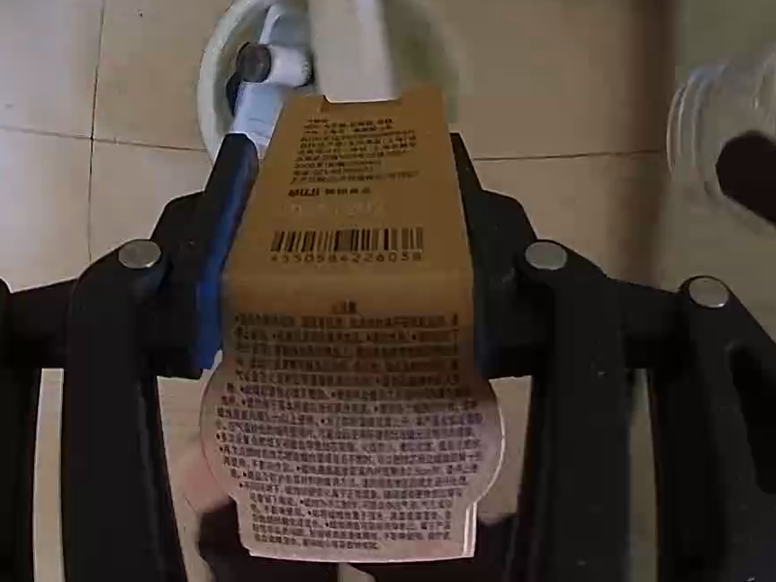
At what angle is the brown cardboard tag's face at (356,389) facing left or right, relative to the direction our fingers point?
7° left.
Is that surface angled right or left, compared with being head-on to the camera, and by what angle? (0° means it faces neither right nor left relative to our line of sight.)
5° left.
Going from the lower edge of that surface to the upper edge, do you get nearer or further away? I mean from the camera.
Nearer.
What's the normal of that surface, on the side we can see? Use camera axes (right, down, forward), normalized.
x=-0.02, y=0.24, z=-0.97
